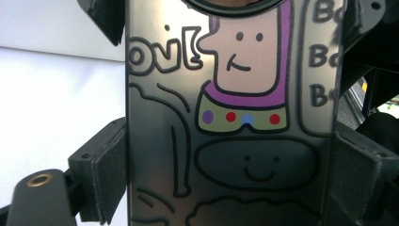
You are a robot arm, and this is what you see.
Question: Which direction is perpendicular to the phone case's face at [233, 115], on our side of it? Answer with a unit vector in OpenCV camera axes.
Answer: [-0.07, 0.12, -0.99]

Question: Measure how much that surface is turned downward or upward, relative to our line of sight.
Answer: down by 8°

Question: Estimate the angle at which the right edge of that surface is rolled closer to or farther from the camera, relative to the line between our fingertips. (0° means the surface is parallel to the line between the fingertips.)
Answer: closer by 4°

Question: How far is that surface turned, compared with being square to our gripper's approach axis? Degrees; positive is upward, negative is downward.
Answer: 10

